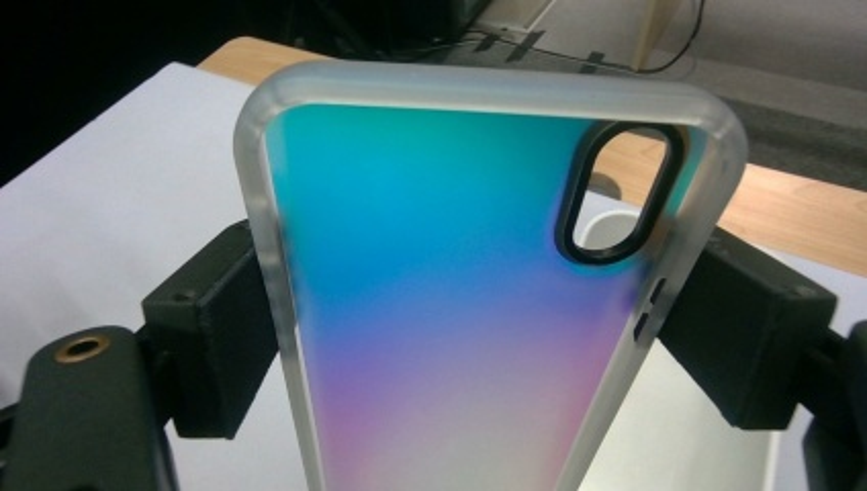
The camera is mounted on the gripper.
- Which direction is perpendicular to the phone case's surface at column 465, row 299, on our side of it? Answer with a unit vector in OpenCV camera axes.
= (-0.02, 0.53, -0.85)
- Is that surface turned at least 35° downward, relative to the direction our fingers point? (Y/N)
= N
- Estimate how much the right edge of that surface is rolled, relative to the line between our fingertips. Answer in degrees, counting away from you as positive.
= -1
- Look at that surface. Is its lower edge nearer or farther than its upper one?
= farther
